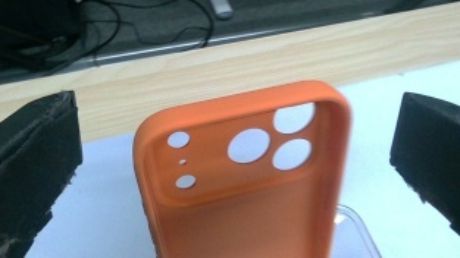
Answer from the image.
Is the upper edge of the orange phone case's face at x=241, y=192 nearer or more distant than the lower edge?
Nearer
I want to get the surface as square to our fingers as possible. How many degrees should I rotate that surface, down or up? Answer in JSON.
{"turn": "up", "degrees": 6}
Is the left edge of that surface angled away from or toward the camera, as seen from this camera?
Toward
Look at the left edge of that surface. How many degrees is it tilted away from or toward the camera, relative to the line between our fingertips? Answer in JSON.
{"direction": "toward", "degrees": 12}
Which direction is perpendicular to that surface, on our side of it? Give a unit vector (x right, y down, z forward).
[0.27, 0.51, -0.82]
